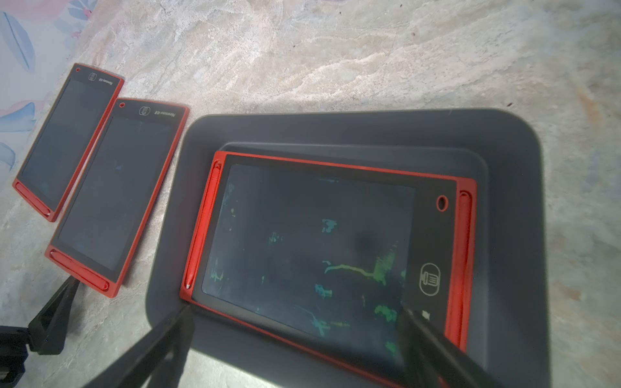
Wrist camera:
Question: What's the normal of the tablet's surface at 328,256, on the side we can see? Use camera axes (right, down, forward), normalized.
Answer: x=-0.24, y=-0.20, z=-0.95

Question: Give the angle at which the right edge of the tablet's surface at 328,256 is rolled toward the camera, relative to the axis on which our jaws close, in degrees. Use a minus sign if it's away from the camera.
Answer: 17

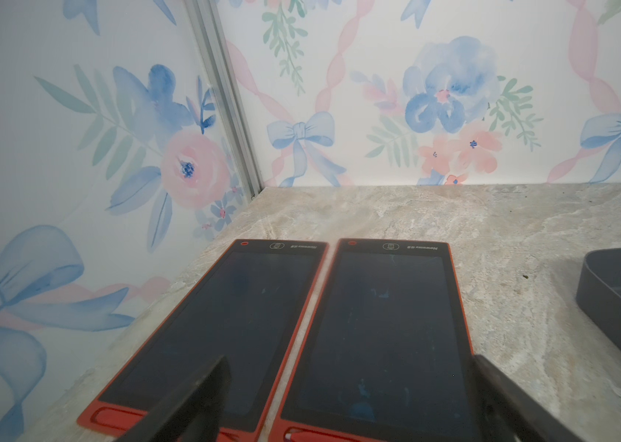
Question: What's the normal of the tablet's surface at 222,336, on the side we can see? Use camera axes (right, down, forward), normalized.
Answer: x=-0.18, y=-0.85, z=-0.49

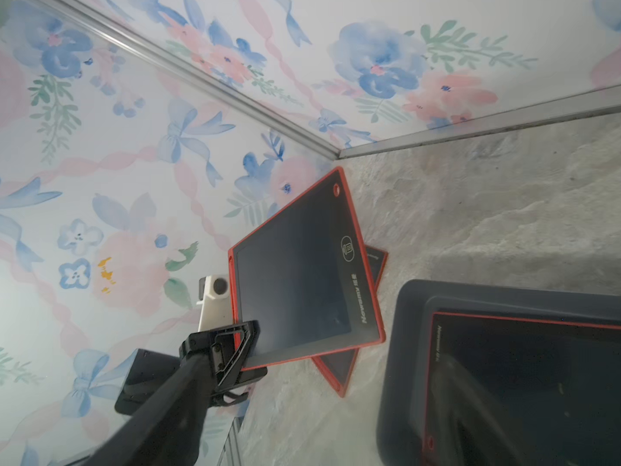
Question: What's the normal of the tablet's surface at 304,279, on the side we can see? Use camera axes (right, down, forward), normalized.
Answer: x=-0.73, y=-0.12, z=-0.68

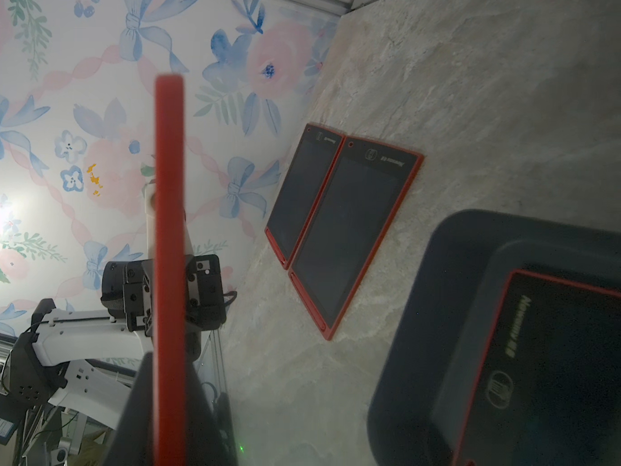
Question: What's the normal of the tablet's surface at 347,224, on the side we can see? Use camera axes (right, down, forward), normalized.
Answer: x=-0.84, y=-0.23, z=-0.48

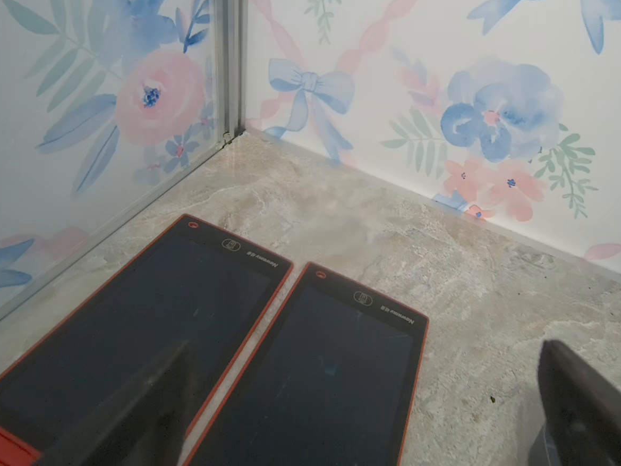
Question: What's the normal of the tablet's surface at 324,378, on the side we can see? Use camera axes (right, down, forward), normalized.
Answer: x=0.10, y=-0.69, z=-0.72

